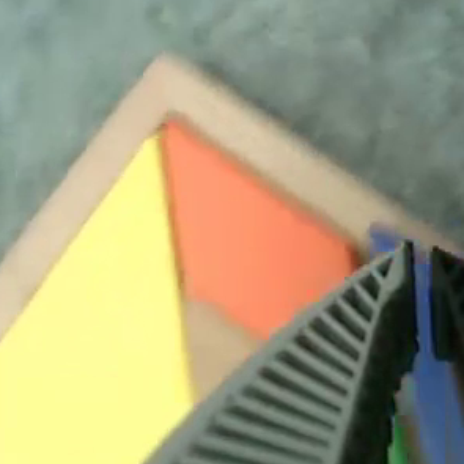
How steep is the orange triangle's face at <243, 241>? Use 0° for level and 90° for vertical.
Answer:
4 degrees
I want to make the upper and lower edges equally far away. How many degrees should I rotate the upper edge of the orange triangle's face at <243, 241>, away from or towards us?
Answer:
Turn it towards us by 1 degree
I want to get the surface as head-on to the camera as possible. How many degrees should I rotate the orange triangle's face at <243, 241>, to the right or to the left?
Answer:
Turn it right by 17 degrees
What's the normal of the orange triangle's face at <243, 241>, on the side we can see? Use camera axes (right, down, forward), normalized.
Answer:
(-0.30, -0.03, -0.95)
